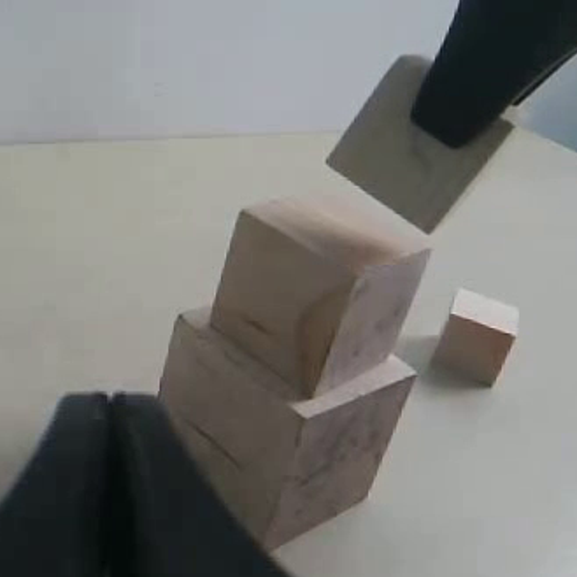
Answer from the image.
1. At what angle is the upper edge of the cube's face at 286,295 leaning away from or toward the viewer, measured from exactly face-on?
toward by 17°
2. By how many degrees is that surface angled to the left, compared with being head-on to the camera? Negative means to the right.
37
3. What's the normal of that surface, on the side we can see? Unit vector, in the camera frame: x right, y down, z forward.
(-0.59, 0.23, -0.78)
